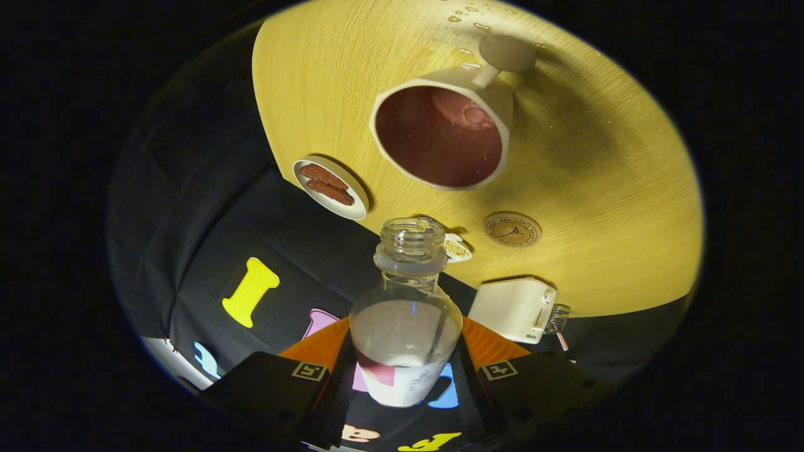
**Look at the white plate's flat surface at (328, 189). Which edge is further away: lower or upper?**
The lower edge

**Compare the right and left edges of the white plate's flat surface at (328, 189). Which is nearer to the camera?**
The right edge

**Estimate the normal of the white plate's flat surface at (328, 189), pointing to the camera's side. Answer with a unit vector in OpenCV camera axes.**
[-0.46, 0.78, -0.43]

